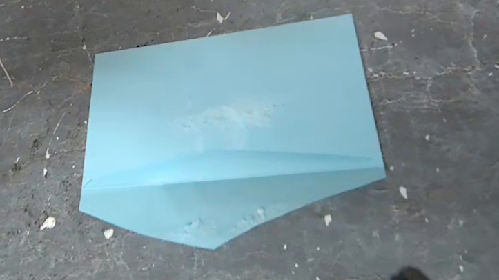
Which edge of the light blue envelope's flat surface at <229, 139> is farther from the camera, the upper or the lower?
Upper
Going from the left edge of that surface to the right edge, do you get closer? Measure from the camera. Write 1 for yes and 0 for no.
1
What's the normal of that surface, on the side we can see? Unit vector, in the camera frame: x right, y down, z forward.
[-0.16, -0.34, -0.93]
